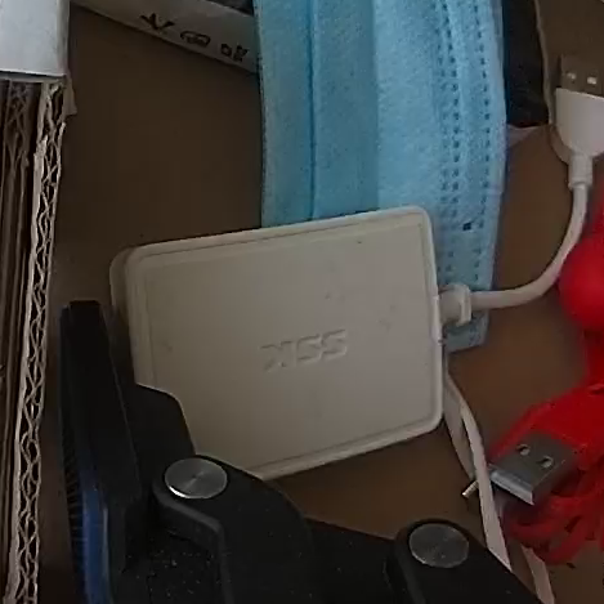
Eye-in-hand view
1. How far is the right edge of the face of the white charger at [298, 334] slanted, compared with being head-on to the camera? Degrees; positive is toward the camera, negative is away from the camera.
-26
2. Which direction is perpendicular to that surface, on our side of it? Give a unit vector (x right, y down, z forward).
(0.44, 0.03, -0.90)
